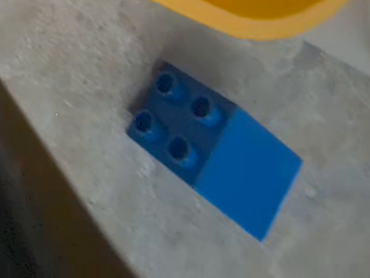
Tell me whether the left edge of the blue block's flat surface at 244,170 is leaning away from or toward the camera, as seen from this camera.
toward
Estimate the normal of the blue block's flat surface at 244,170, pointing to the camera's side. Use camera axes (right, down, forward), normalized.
(0.67, 0.42, -0.62)
